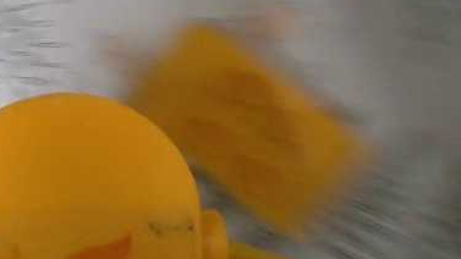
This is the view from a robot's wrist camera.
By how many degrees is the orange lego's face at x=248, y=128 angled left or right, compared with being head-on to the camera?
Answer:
right by 11 degrees
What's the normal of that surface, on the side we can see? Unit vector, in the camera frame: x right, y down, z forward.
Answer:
x=0.15, y=0.03, z=-0.99
